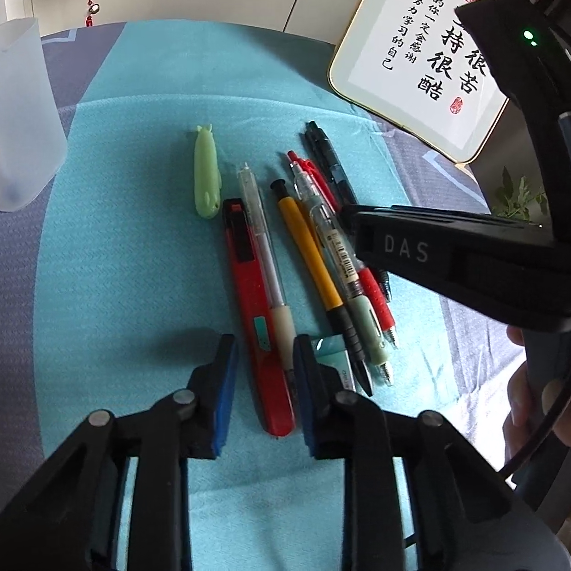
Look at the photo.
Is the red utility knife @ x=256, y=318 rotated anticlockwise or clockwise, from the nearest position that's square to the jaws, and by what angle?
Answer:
anticlockwise by 15 deg
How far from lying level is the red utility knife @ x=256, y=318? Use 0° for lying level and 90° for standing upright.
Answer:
3 deg
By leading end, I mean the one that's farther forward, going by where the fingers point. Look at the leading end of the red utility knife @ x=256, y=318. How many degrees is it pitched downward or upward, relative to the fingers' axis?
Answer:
upward by 62 deg
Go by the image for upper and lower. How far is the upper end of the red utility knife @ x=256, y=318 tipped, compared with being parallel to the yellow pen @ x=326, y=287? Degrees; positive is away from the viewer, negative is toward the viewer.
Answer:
-2
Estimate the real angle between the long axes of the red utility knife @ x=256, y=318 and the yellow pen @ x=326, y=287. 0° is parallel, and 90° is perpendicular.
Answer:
10 deg
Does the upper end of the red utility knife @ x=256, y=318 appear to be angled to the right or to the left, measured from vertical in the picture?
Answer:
to the left
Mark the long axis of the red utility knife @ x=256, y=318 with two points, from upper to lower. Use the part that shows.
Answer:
x=231, y=198 and x=284, y=436
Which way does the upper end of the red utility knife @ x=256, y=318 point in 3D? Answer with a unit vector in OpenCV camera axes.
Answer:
x=-0.23, y=-0.96, z=0.16
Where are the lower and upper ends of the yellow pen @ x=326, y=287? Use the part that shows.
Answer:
x=372, y=395 and x=274, y=181
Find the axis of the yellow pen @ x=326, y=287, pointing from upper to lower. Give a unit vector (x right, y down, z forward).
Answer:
x=0.39, y=0.90, z=-0.18
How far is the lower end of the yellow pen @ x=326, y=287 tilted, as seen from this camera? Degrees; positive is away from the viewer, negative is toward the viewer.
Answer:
-8
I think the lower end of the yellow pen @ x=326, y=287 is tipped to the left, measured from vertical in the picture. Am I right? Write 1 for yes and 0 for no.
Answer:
0
